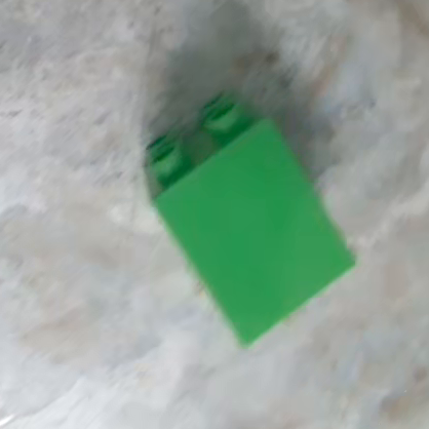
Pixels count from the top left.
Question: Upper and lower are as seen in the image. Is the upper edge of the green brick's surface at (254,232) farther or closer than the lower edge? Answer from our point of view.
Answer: Closer

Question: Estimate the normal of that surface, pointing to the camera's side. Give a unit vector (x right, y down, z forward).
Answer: [0.15, 0.28, -0.95]

